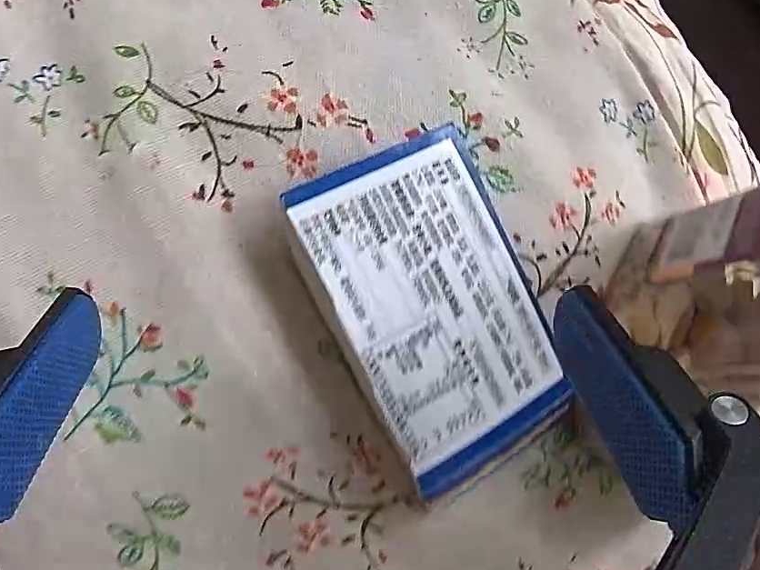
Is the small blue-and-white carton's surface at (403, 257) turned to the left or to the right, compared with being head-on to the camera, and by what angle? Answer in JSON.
{"direction": "right", "degrees": 18}
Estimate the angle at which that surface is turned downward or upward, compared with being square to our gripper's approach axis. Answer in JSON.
{"direction": "up", "degrees": 43}
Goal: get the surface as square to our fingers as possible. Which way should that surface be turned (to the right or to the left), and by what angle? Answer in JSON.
{"turn": "left", "degrees": 13}
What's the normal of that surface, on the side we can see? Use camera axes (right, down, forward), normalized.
[0.25, -0.23, -0.94]
